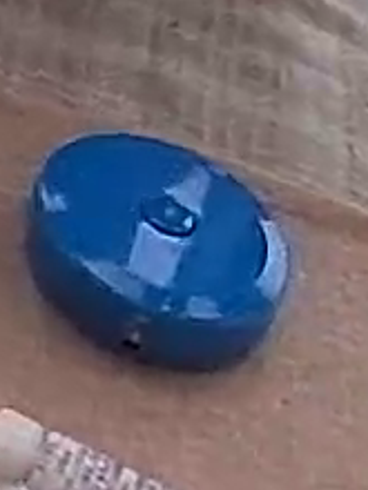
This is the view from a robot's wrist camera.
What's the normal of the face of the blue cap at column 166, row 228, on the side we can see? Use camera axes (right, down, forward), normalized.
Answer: [0.29, -0.70, -0.65]
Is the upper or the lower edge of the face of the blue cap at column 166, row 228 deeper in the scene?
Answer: Upper.
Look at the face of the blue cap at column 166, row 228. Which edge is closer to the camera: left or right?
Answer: Left.
